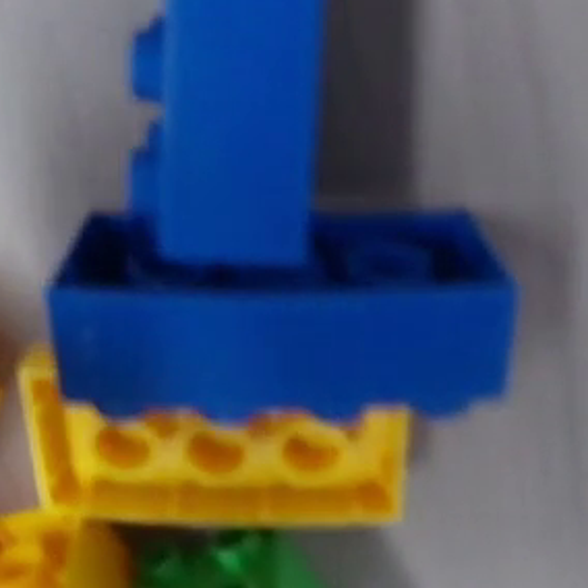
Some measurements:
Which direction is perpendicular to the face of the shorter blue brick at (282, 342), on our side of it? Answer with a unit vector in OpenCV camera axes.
x=0.03, y=0.44, z=-0.90
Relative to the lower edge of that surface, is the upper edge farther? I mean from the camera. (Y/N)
N
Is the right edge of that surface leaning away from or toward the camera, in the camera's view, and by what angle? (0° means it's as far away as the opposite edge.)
away by 1 deg
